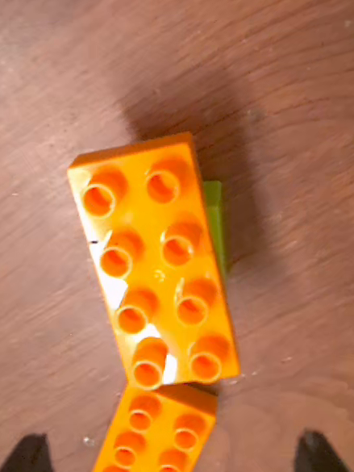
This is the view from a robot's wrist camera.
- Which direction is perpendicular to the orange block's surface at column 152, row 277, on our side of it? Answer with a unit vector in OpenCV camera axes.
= (-0.11, 0.32, -0.94)
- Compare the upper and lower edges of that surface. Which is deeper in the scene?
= Lower
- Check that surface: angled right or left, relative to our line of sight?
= Left
